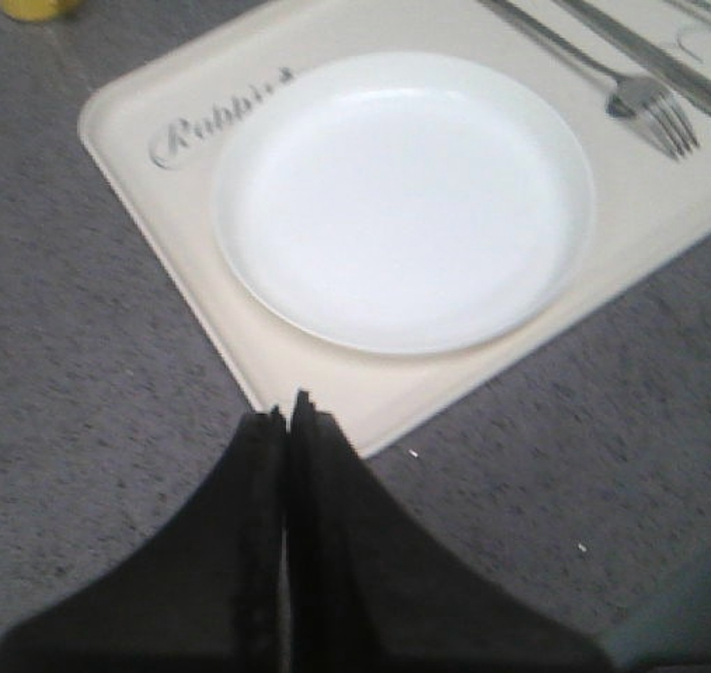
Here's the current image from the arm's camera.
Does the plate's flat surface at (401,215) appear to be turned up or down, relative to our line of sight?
up

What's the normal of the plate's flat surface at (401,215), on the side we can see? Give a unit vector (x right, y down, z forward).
[-0.04, -0.47, -0.88]

